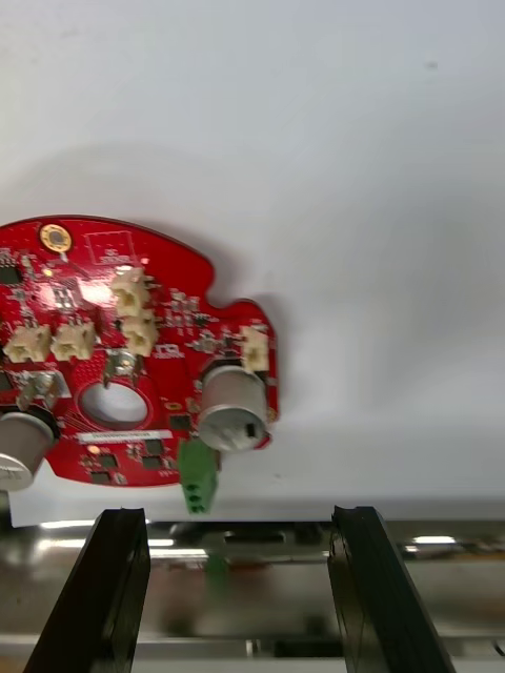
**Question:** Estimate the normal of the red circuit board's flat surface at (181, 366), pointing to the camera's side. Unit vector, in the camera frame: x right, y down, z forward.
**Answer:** x=0.01, y=0.57, z=-0.82

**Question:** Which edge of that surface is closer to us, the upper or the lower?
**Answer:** The upper edge

